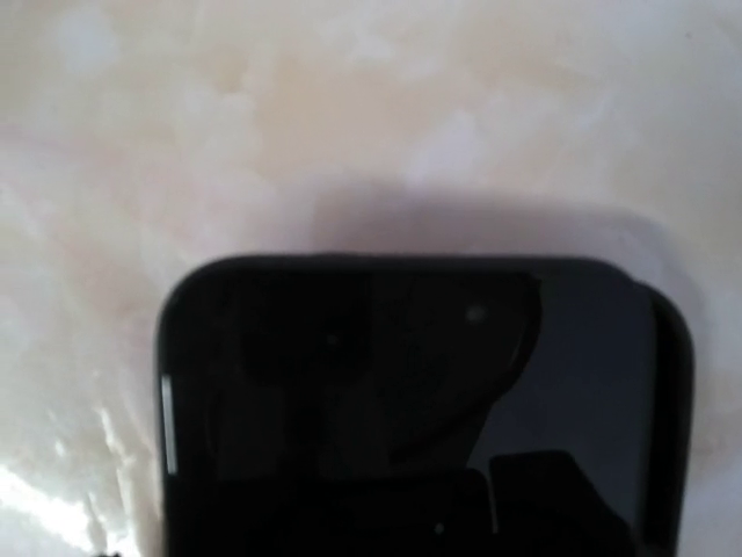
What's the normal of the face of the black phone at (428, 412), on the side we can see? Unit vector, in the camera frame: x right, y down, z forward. [0.09, -0.12, -0.99]
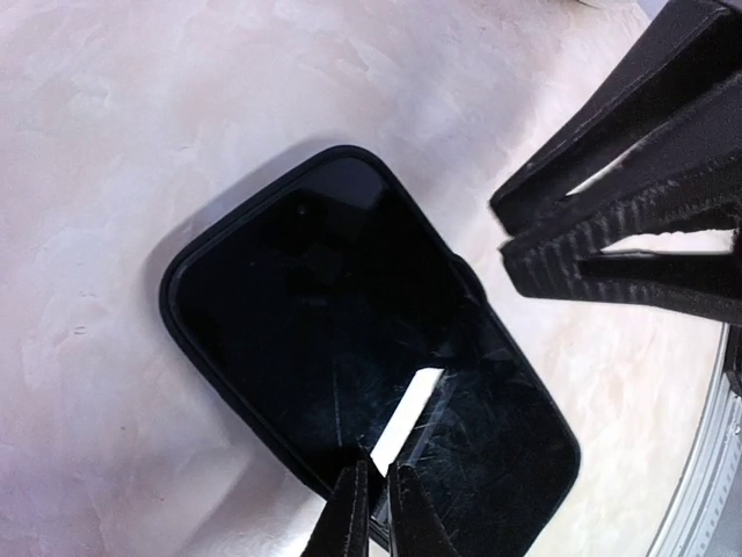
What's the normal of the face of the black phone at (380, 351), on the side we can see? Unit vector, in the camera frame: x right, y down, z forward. [0.38, -0.14, -0.91]
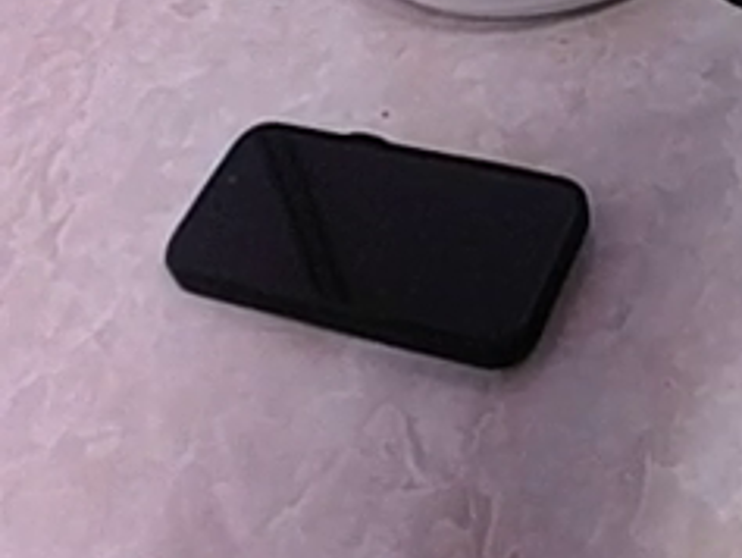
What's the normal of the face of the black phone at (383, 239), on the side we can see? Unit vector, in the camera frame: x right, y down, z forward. [-0.30, -0.60, -0.74]
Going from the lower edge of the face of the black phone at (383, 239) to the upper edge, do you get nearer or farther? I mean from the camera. Farther
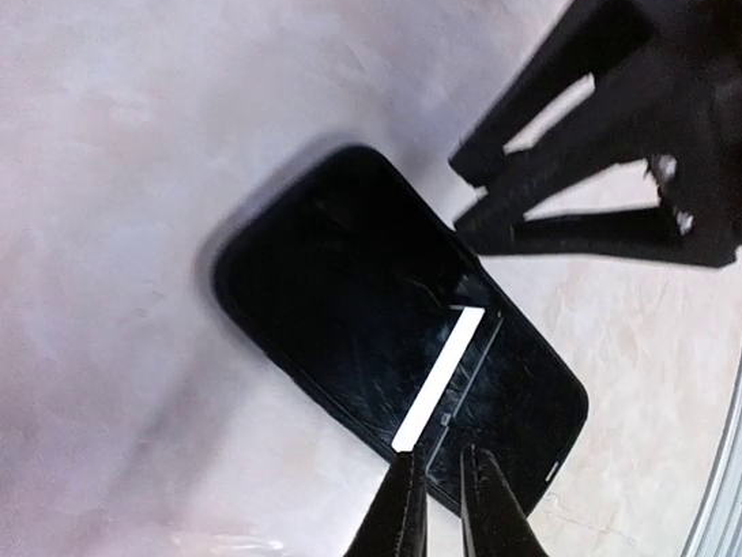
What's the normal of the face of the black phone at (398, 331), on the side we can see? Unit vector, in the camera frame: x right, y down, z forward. [0.37, -0.13, -0.92]
